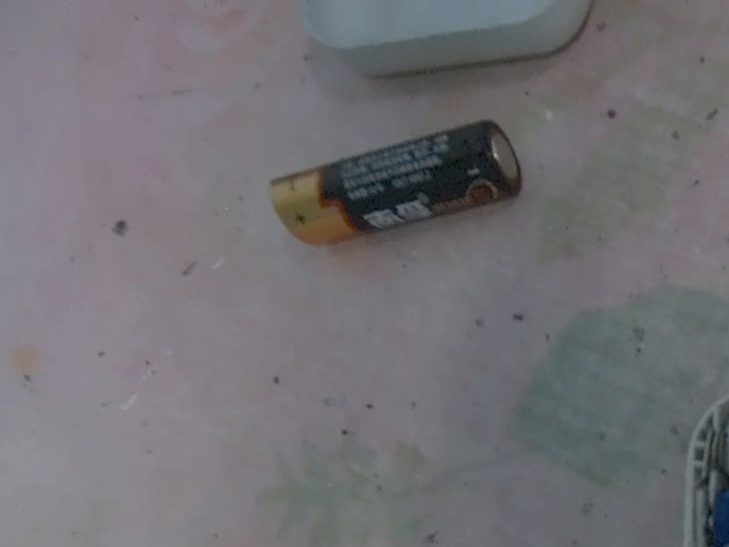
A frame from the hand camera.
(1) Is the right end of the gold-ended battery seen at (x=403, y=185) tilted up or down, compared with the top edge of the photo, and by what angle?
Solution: Up by 16°
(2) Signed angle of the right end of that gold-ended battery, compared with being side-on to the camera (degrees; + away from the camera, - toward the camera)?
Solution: -31
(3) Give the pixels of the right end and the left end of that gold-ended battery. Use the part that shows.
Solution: (x=514, y=152) and (x=281, y=220)
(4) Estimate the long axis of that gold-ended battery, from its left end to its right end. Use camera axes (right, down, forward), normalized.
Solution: (0.75, -0.31, -0.58)
